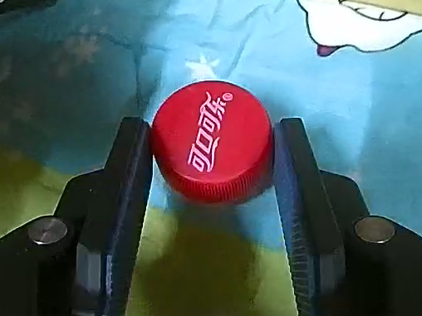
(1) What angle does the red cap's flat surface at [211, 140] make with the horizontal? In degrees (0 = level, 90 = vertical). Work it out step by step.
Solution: Normal (right, down, forward): x=-0.02, y=-0.32, z=-0.95
Up: x=-0.20, y=-0.37, z=-0.91
Result: 11°.
